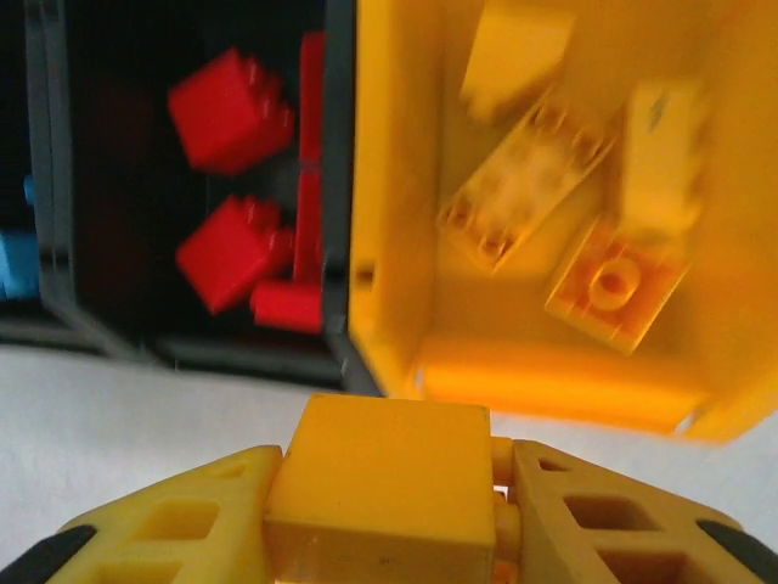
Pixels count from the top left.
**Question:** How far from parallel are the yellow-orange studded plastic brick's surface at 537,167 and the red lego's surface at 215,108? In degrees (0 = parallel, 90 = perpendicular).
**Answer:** 2°.

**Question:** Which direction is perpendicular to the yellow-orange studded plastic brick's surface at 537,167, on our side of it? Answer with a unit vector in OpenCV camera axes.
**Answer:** x=-0.25, y=0.08, z=-0.96

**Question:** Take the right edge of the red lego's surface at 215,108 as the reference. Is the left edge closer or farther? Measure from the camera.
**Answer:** Farther.

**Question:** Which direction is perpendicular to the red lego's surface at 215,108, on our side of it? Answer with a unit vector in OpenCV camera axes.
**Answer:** x=-0.25, y=0.11, z=-0.96

